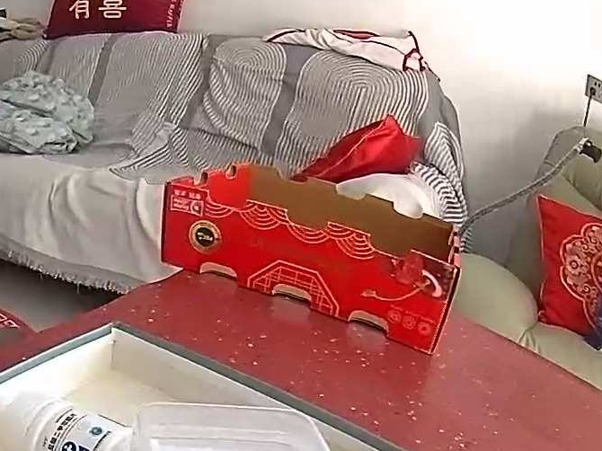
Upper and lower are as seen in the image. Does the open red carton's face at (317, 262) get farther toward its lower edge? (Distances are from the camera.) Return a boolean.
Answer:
true
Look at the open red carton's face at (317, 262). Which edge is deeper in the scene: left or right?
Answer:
left
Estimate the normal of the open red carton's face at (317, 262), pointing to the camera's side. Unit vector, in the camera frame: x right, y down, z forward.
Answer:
(-0.26, 0.19, -0.95)
